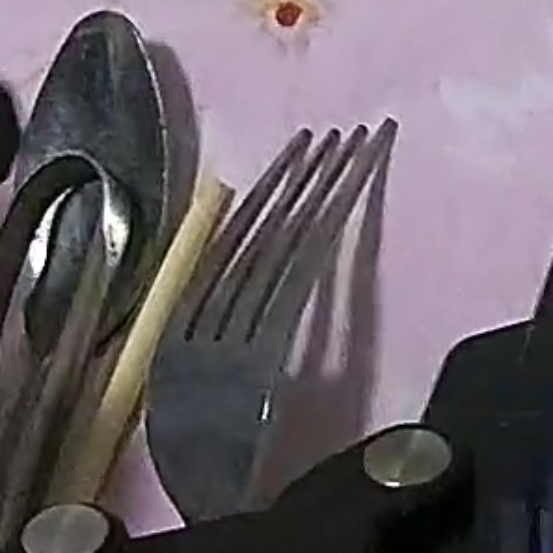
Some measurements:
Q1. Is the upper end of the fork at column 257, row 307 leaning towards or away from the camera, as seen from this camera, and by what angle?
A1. Away from the camera by 25°

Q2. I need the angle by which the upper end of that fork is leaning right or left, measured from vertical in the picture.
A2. Right by 25°

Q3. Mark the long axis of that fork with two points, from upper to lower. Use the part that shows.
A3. column 357, row 104 and column 165, row 511

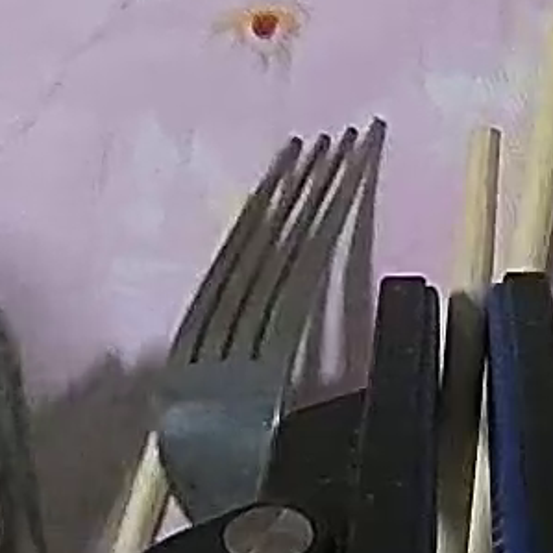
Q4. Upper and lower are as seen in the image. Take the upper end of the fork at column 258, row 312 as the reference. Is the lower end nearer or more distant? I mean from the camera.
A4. Nearer

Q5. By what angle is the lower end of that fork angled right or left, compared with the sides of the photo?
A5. Left by 23°

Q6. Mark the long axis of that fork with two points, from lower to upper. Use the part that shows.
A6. column 174, row 515 and column 345, row 108

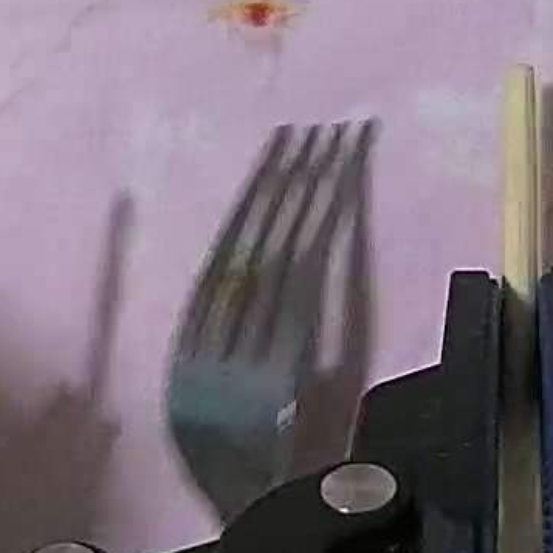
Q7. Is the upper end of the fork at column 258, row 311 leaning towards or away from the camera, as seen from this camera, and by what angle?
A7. Away from the camera by 17°

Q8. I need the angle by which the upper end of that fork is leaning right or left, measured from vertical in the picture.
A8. Right by 16°

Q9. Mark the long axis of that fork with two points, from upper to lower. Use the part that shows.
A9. column 320, row 105 and column 202, row 517

